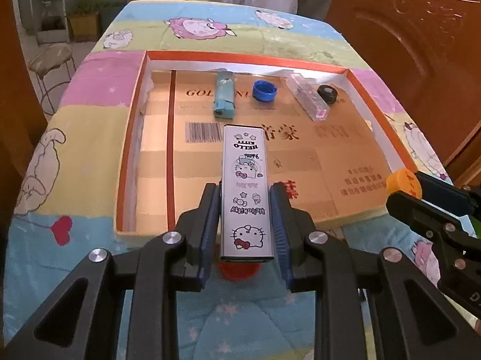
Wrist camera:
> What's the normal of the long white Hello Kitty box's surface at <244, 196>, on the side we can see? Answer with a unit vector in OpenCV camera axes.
(0.12, -0.43, -0.89)
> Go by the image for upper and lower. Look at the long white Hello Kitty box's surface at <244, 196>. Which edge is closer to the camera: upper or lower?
The lower edge
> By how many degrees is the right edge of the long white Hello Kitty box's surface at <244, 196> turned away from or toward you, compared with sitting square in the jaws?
Away from me by 7°
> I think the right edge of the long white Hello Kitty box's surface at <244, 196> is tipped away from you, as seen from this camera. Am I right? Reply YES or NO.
YES
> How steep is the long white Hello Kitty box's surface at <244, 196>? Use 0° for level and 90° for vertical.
8°
